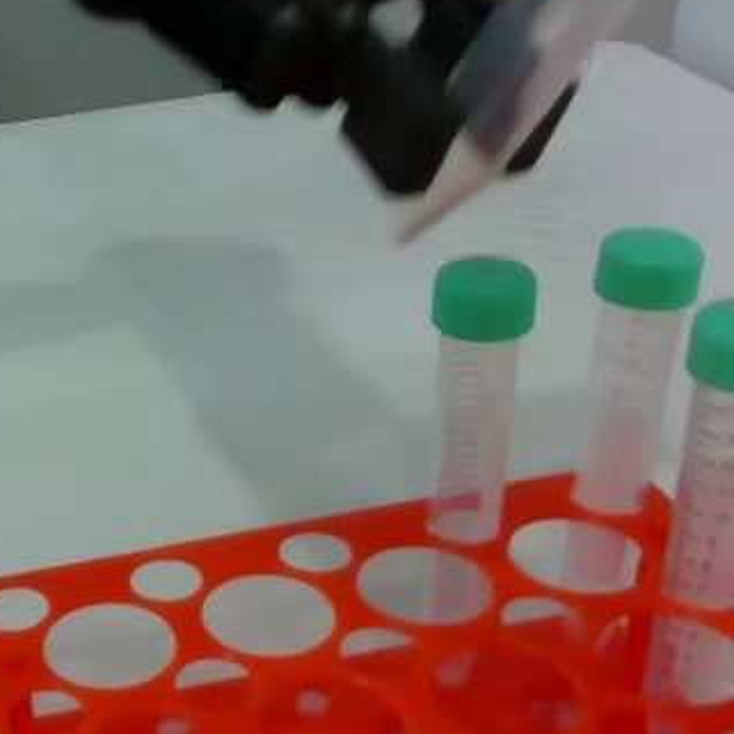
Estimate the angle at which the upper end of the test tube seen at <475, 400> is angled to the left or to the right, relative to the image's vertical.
Right by 6 degrees
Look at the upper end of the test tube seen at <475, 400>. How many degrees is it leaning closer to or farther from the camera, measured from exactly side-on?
Closer by 34 degrees
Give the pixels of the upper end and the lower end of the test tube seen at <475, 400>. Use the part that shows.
<490, 258> and <461, 542>
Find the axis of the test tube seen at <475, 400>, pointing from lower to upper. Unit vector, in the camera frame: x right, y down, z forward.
(0.04, -0.84, -0.54)
